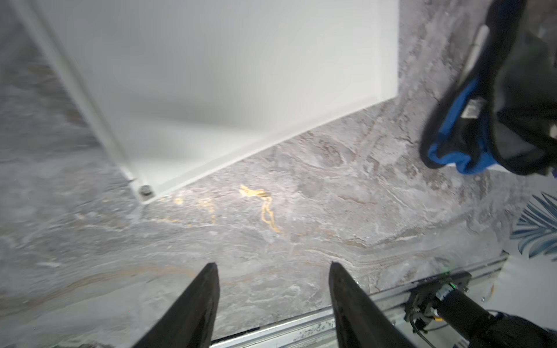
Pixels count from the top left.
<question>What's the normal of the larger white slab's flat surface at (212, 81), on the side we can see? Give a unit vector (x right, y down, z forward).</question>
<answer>x=0.38, y=0.35, z=-0.86</answer>
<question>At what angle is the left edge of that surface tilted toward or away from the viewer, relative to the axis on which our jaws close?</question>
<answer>21° toward</answer>
